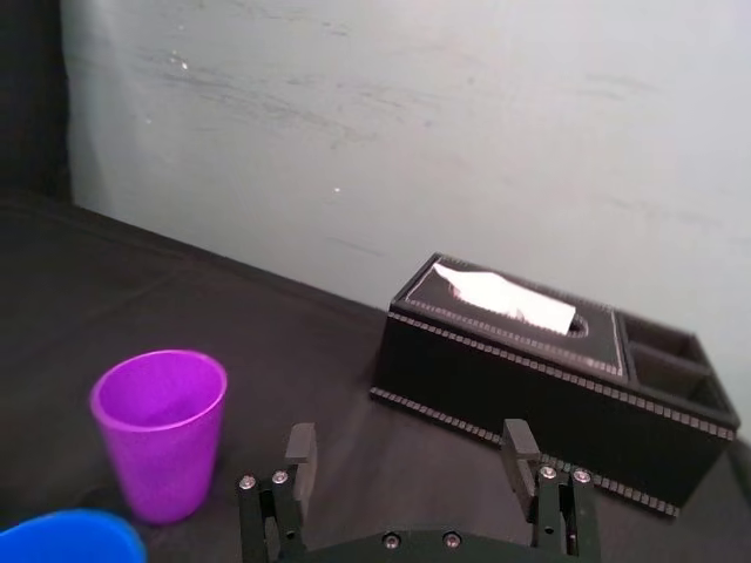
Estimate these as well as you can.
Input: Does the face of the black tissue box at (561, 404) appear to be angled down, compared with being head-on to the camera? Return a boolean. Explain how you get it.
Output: Normal (right, down, forward): x=-0.38, y=0.35, z=-0.86
Result: true
